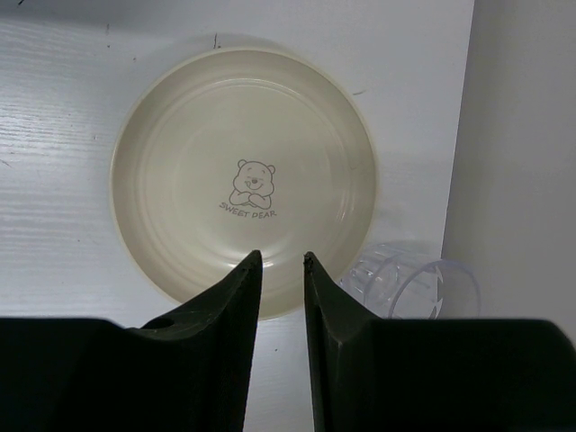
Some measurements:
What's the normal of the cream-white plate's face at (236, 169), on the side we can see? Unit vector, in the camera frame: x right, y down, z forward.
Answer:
x=0.32, y=0.16, z=-0.93
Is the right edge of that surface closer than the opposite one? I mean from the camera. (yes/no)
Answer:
No
